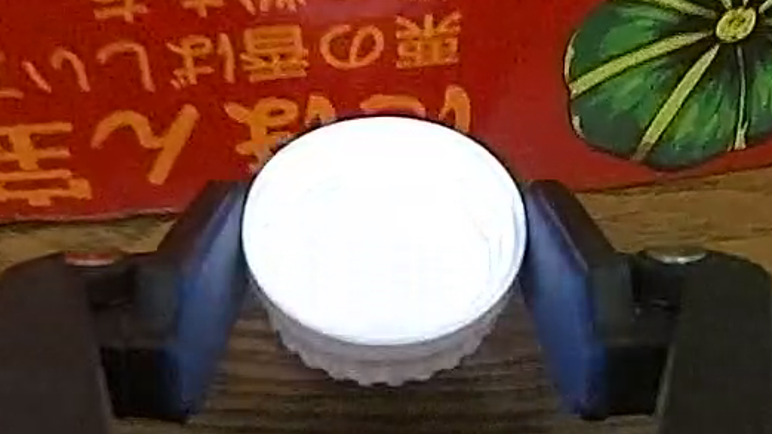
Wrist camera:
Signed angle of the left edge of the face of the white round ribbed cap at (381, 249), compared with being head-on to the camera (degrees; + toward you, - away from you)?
-3
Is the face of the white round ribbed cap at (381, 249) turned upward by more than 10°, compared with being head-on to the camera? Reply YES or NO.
YES
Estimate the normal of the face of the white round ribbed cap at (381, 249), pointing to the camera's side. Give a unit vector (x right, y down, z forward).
(-0.04, -0.49, -0.87)
